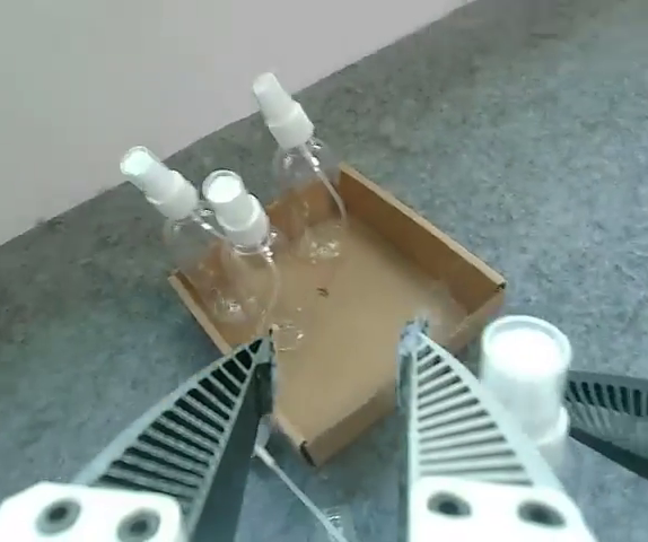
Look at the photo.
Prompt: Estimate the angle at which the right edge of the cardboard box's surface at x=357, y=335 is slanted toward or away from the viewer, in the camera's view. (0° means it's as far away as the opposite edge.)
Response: Toward by 6 degrees

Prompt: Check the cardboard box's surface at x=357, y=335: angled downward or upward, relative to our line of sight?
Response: Up

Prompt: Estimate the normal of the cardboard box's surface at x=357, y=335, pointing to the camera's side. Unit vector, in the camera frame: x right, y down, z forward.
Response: [-0.15, -0.57, -0.80]

